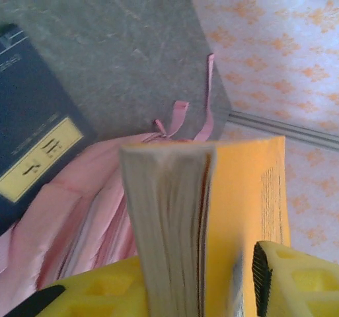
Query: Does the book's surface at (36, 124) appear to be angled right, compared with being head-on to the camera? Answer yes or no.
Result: yes
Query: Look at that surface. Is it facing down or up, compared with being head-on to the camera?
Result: down
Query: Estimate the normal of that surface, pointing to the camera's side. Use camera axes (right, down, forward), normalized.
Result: (0.82, 0.27, -0.50)
